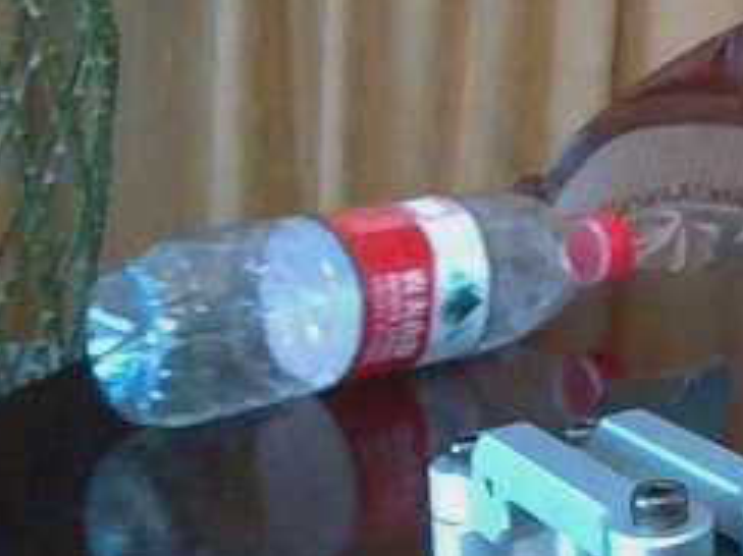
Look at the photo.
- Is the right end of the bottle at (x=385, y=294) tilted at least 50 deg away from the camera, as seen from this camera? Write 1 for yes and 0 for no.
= 0
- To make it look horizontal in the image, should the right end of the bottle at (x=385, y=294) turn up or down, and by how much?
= Turn it 14 deg down
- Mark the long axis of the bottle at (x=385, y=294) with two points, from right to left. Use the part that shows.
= (x=632, y=233) and (x=90, y=367)
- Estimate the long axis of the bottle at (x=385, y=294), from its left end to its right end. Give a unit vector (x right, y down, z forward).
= x=0.84, y=-0.19, z=0.51
